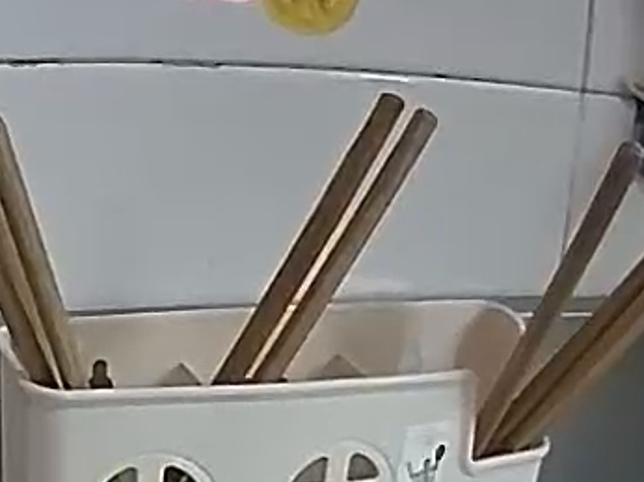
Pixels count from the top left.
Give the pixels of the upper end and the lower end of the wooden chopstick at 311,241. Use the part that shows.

395,94 and 225,388

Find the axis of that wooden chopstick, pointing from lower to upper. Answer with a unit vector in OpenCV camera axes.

x=0.49, y=-0.83, z=-0.25

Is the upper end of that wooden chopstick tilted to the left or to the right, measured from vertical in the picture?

Right.

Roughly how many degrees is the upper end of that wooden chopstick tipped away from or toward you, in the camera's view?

Toward by 15 degrees.

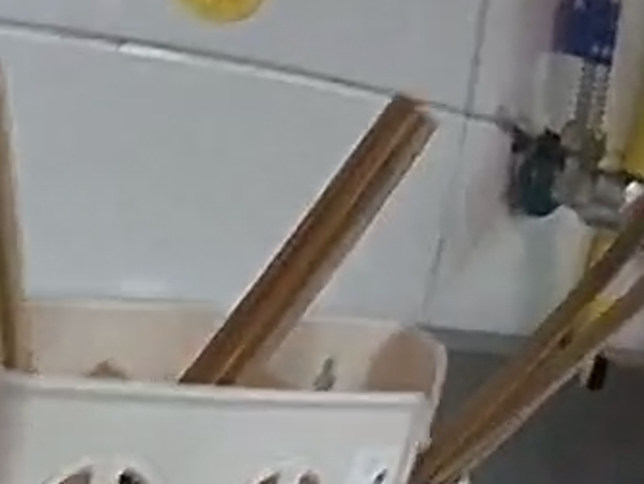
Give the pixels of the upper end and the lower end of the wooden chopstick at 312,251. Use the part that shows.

420,105 and 199,397

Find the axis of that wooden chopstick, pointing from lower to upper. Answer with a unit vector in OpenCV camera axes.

x=0.62, y=-0.78, z=-0.12

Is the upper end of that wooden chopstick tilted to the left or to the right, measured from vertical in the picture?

Right.

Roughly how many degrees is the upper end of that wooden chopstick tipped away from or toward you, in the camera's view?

Toward by 8 degrees.

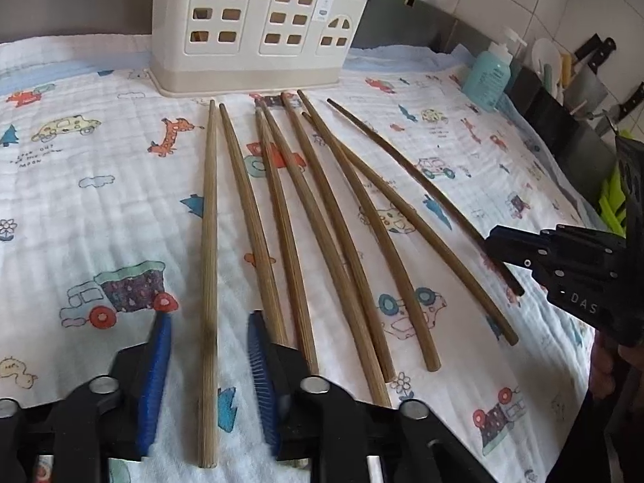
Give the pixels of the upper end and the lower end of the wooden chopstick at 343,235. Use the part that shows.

281,94 and 389,381

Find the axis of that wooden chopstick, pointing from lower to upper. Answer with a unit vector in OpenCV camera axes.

x=-0.28, y=-0.82, z=0.51

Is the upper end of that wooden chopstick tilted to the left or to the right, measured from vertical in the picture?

Left.

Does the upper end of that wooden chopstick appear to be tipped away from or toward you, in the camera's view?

Away.

